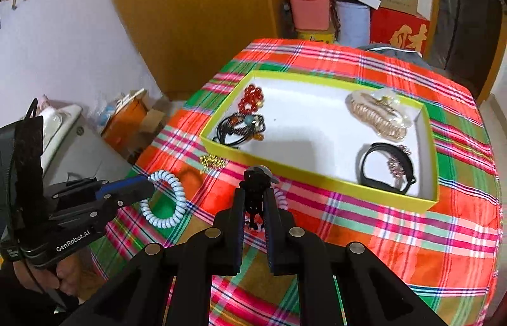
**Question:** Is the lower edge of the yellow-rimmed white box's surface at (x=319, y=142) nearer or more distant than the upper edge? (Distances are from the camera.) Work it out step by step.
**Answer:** Normal (right, down, forward): [-0.18, -0.52, -0.83]
Result: nearer

